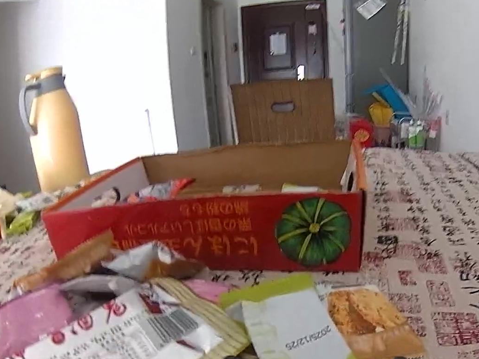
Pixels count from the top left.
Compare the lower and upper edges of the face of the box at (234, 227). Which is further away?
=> the lower edge
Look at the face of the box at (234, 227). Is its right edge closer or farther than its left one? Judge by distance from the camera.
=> closer
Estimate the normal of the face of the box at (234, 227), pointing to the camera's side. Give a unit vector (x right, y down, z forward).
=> [-0.26, 0.33, -0.91]
